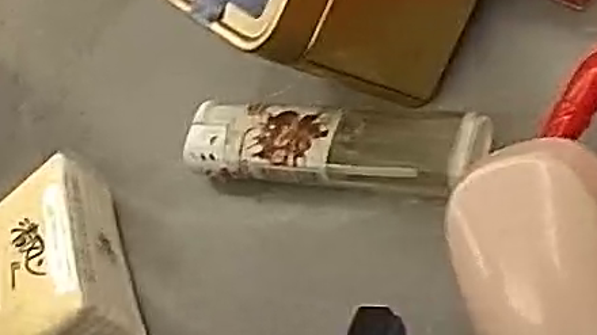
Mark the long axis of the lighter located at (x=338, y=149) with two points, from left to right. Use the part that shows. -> (x=182, y=141) and (x=494, y=155)
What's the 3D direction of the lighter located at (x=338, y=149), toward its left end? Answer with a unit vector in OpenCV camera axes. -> (-0.81, -0.05, 0.59)
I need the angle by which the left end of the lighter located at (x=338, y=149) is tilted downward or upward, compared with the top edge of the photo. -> upward by 3 degrees
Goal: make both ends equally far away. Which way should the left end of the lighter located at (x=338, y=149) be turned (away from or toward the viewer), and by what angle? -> turn it toward the viewer by 35 degrees
